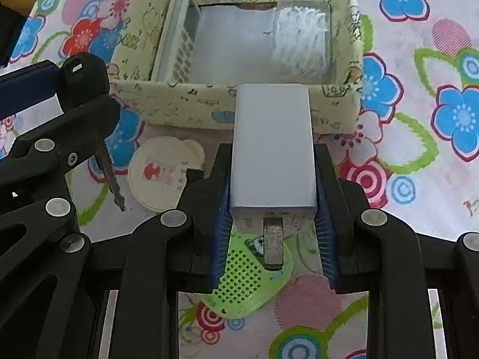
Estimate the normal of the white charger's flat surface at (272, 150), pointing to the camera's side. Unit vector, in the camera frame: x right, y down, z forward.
[-0.05, -0.37, -0.93]
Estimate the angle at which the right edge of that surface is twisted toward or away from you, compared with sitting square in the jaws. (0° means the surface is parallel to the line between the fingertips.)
away by 1 degree
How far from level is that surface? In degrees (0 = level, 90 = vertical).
13 degrees
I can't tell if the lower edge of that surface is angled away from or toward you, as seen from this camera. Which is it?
toward
